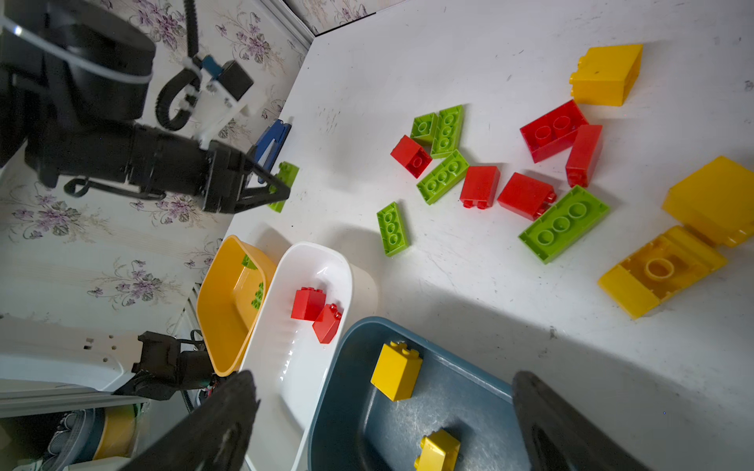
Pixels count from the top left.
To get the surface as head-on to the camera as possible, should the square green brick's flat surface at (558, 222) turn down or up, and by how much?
turn it down by 19°
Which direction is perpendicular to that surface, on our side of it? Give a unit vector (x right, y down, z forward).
[-0.61, -0.29, -0.74]
